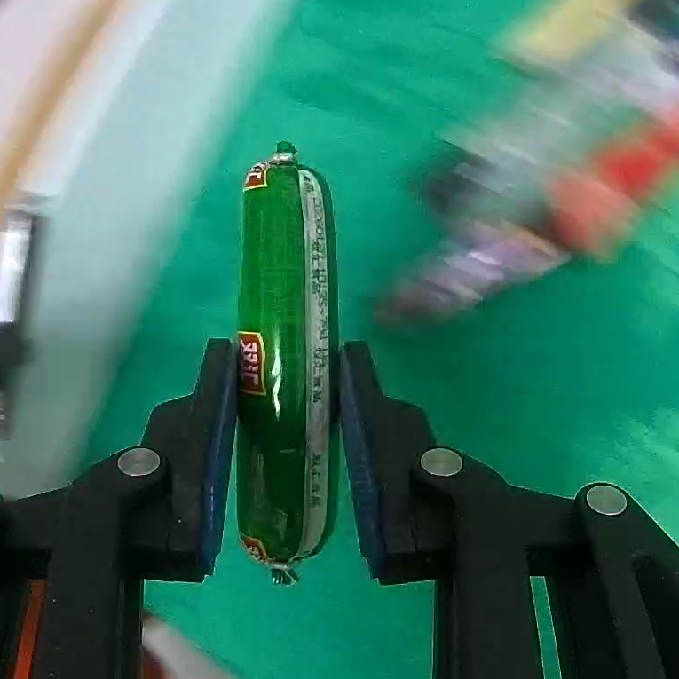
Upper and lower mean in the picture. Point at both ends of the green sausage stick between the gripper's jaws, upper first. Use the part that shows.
288,143 and 287,583
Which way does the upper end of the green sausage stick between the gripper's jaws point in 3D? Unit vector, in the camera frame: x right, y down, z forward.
[-0.02, -1.00, 0.09]
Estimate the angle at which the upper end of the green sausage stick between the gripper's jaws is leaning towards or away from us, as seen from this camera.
3° away
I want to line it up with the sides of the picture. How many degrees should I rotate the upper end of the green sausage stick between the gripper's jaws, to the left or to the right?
0°
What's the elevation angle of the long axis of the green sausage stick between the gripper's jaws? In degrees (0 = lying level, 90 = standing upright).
8°
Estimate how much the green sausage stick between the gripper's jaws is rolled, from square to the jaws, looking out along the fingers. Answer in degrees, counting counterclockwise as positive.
0
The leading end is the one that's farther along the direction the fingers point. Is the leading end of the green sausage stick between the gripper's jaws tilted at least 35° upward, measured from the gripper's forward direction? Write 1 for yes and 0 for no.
1
